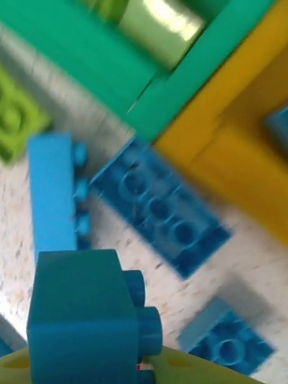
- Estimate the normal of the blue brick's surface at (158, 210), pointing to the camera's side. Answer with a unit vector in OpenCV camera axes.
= x=0.10, y=0.02, z=-0.99
